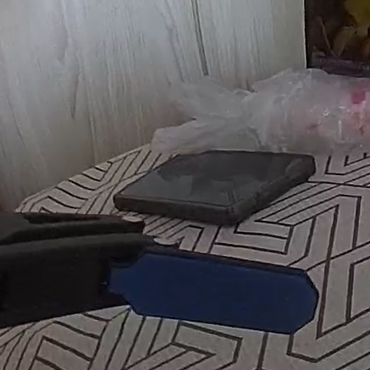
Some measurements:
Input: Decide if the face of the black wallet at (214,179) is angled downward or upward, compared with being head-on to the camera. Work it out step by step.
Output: Normal (right, down, forward): x=-0.34, y=-0.88, z=-0.33
Result: Upward
